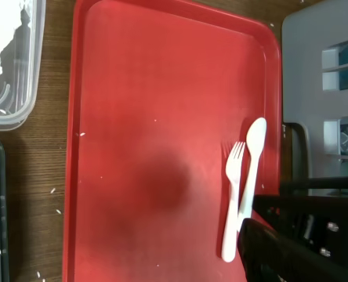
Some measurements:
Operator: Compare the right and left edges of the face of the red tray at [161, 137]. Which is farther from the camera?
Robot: Right
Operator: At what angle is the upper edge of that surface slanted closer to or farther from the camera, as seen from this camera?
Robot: Farther by 2 deg
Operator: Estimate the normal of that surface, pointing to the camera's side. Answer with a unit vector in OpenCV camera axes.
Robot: [0.54, -0.02, -0.84]
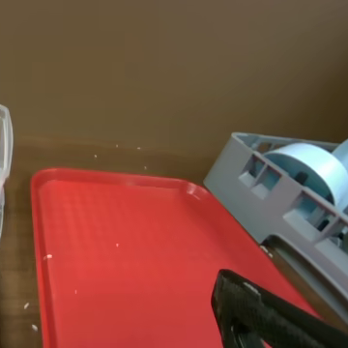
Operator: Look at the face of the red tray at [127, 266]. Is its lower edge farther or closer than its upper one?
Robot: Closer
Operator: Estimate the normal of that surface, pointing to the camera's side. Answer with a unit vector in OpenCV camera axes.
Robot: [0.34, -0.83, -0.43]
